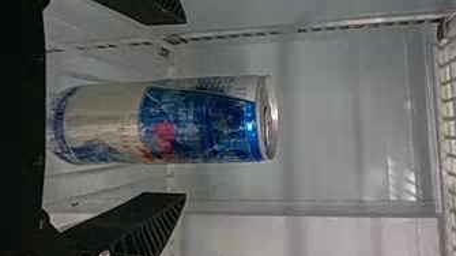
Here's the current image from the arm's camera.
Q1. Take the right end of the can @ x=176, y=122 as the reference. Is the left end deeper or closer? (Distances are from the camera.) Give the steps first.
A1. Ends: left x=48, y=124; right x=277, y=120
Axis, right to left (right, down, forward): (-0.94, 0.01, 0.34)
Result: Deeper

